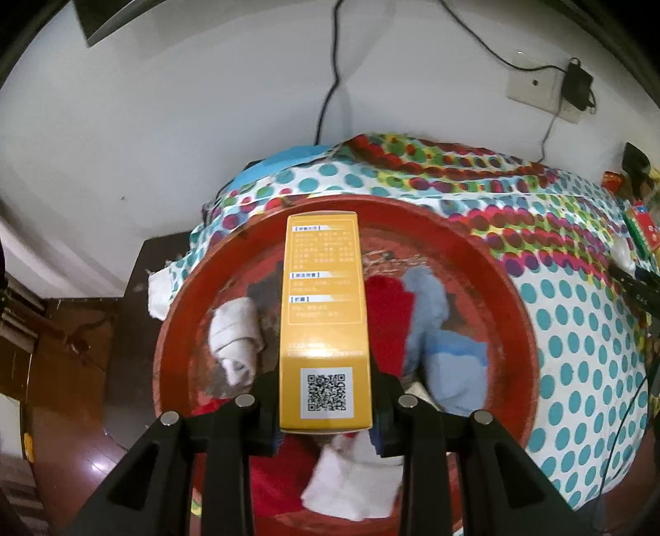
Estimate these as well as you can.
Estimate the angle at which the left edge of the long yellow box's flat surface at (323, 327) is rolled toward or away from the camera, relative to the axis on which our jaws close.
away by 3 deg
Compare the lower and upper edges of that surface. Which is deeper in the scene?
upper
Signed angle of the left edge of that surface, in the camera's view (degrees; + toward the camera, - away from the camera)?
-2
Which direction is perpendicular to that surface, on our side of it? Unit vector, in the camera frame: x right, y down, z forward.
[-0.01, -0.47, -0.88]
